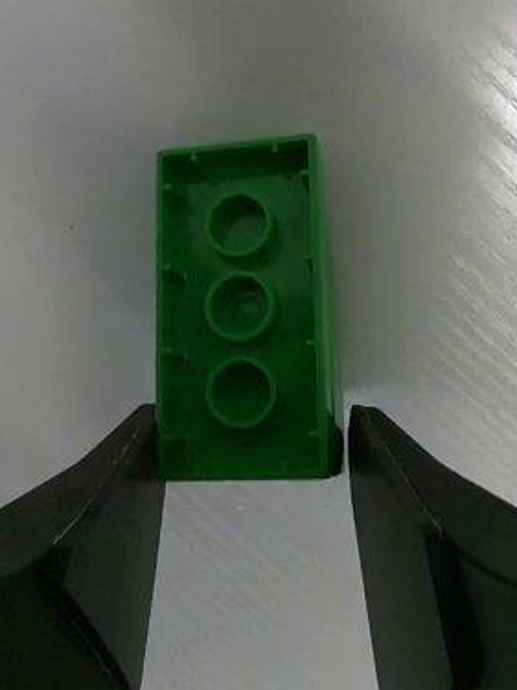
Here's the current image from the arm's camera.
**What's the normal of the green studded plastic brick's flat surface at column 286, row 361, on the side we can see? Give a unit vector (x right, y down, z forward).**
x=-0.20, y=-0.08, z=-0.98

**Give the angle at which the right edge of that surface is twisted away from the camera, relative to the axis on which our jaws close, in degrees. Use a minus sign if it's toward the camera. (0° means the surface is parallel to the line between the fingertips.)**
-11

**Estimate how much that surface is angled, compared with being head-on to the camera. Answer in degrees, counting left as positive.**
9

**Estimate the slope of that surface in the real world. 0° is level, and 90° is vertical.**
27°

